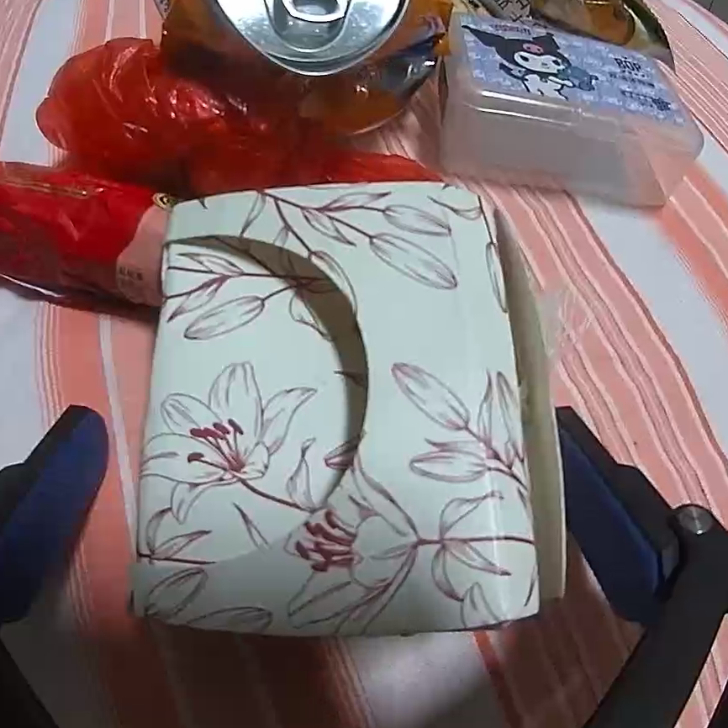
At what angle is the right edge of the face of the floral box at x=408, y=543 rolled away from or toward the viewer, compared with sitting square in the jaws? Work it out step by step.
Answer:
Normal (right, down, forward): x=-0.11, y=-0.31, z=-0.94
Line between the fingertips: x=1.00, y=-0.01, z=0.10
Result: toward by 12 degrees
